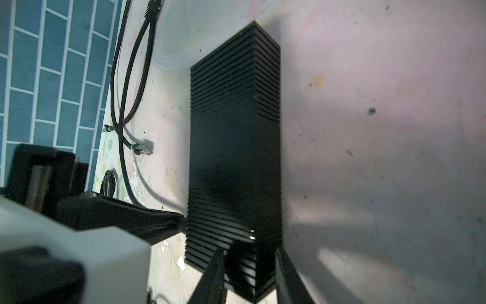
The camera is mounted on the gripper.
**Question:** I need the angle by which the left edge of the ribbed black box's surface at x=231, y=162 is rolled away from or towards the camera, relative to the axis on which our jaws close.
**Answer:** 39° away

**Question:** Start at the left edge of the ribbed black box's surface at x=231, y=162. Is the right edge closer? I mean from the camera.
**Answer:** yes

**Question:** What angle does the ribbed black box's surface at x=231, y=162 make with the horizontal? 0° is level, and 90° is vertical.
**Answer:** 2°

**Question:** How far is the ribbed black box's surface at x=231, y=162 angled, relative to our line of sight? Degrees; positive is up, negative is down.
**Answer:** 6

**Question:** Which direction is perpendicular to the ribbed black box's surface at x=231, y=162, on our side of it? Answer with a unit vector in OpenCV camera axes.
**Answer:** (-0.64, -0.11, -0.76)

